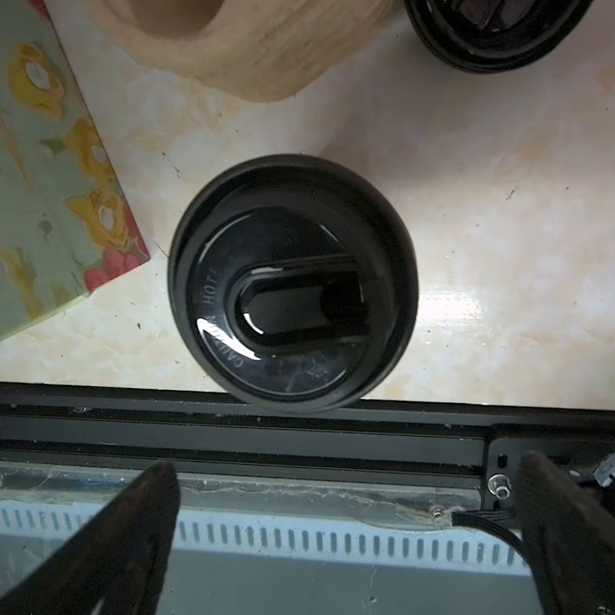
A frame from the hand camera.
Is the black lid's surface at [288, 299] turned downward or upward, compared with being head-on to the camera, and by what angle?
downward by 18 deg
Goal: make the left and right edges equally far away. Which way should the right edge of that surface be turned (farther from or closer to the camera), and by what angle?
turn it farther from the camera by 15 deg
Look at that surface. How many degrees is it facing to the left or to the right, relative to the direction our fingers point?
to the left by 7 deg
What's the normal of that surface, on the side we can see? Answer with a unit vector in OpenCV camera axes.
[-0.20, 0.32, -0.92]
